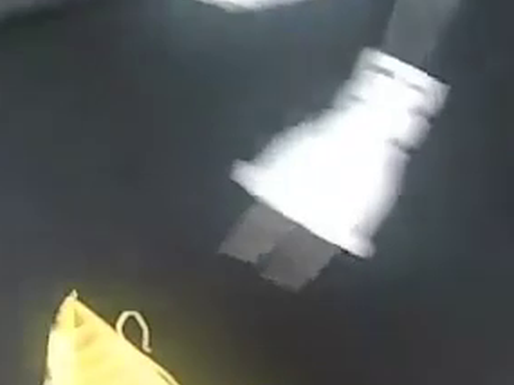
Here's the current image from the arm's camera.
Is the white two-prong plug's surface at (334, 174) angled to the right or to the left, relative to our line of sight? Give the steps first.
Normal (right, down, forward): x=0.35, y=0.20, z=-0.92
Result: right
